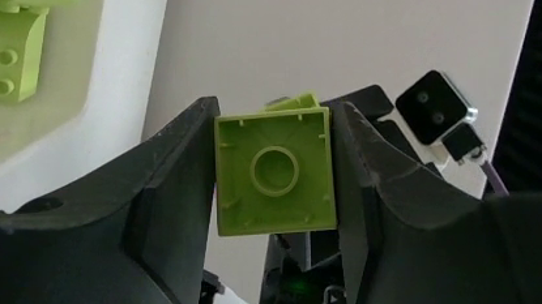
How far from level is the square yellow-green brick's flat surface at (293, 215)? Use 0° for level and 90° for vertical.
83 degrees
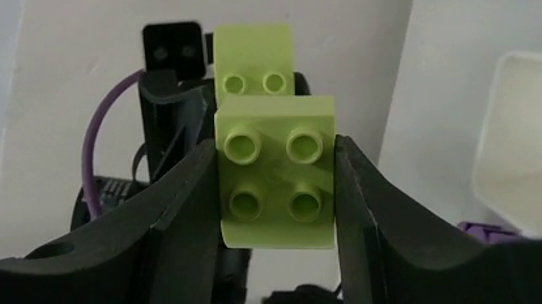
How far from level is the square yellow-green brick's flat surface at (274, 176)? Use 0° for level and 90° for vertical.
81 degrees
